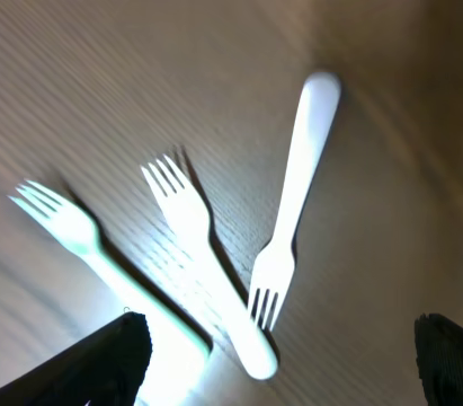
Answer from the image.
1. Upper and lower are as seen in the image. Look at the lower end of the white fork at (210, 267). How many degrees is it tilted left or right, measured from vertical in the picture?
right by 26 degrees
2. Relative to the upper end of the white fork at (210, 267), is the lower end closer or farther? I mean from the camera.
farther
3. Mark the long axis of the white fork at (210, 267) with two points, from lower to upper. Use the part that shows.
(266, 379) and (157, 159)
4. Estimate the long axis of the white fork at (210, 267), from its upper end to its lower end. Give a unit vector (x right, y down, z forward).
x=0.42, y=0.90, z=0.11
